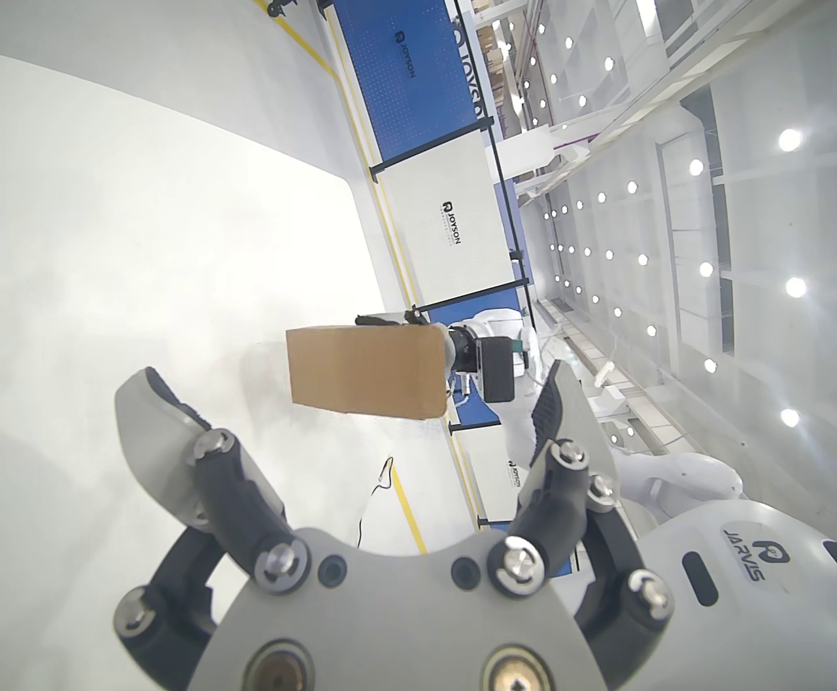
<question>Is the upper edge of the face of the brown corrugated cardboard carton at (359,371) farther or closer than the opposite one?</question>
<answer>Closer.</answer>
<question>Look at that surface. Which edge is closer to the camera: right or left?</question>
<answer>Right.</answer>
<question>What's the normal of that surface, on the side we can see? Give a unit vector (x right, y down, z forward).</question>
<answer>(-0.32, 0.13, -0.94)</answer>
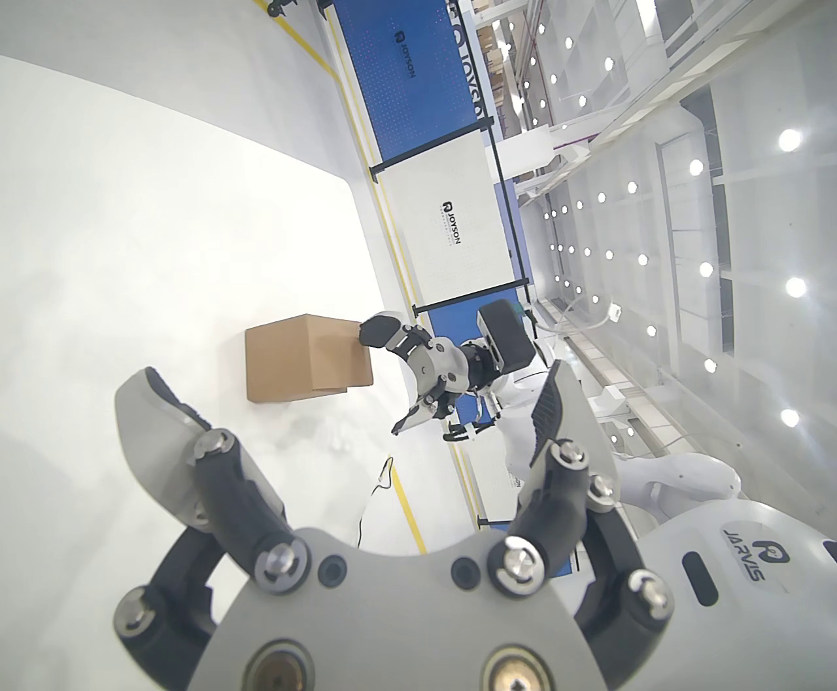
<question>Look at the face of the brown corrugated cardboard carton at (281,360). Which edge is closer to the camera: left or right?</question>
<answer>Right.</answer>
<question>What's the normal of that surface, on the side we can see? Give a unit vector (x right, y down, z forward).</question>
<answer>(-0.30, -0.06, -0.95)</answer>
